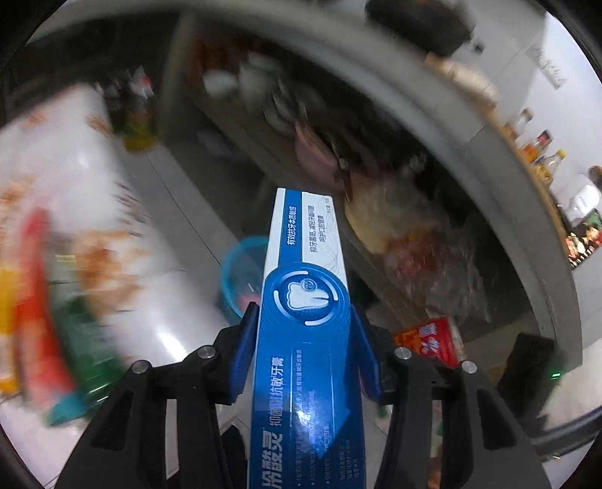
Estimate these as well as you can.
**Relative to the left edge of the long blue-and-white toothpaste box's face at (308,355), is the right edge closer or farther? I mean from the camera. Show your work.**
Normal (right, down, forward): (0.13, -0.72, -0.68)
Result: farther

